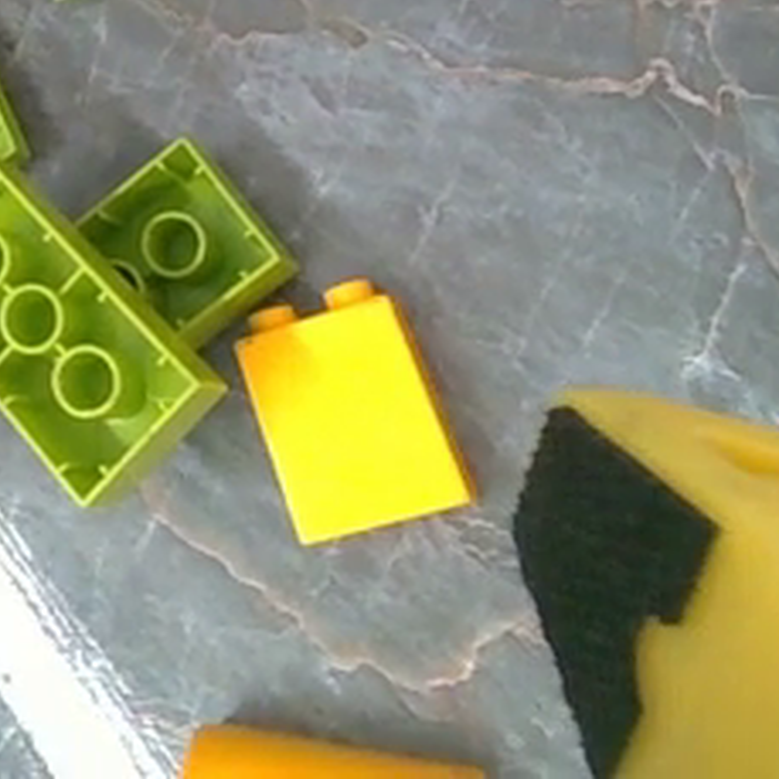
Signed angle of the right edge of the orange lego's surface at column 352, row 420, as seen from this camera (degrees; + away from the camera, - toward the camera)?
-10
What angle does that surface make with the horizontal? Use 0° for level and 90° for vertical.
0 degrees.
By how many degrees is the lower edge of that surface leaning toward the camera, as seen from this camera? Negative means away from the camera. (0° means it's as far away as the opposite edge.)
1
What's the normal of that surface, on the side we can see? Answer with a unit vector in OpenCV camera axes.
(-0.16, -0.03, -0.99)
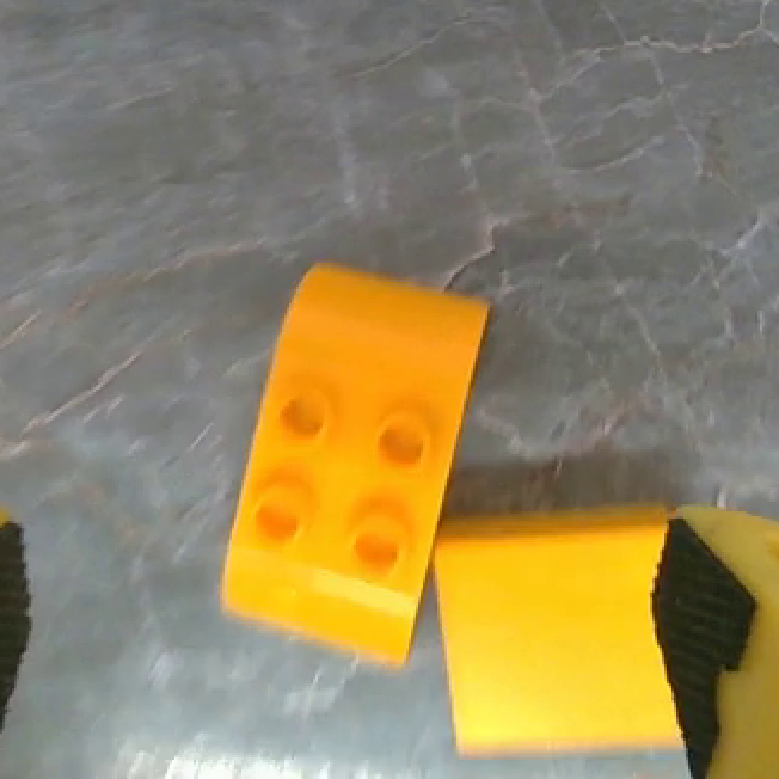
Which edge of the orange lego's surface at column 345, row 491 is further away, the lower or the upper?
Lower.
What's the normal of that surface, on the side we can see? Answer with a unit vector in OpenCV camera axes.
(-0.12, 0.08, -0.99)
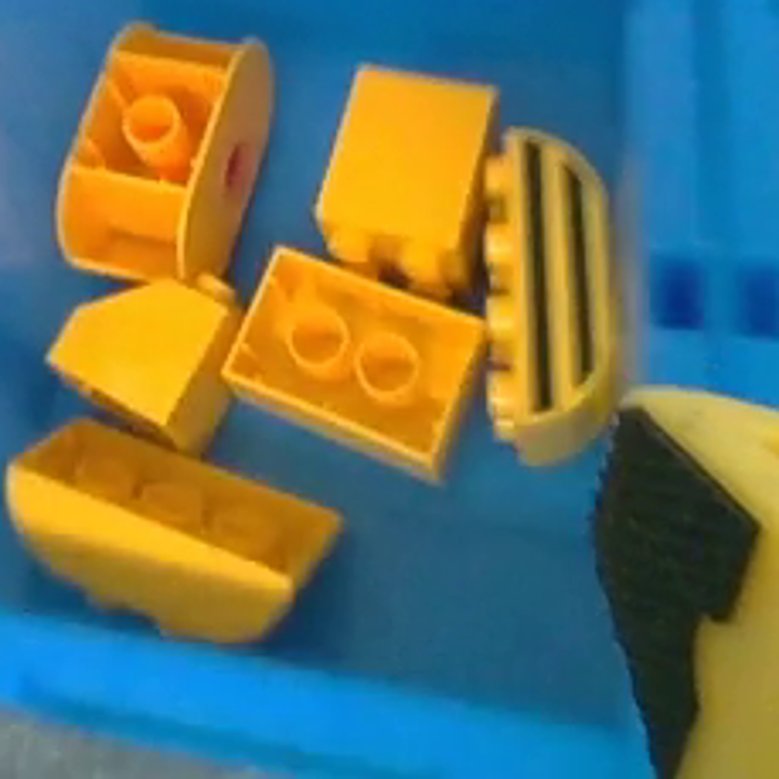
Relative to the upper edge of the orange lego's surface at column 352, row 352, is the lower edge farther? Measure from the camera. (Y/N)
N
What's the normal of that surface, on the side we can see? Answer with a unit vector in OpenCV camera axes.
(-0.15, -0.19, -0.97)
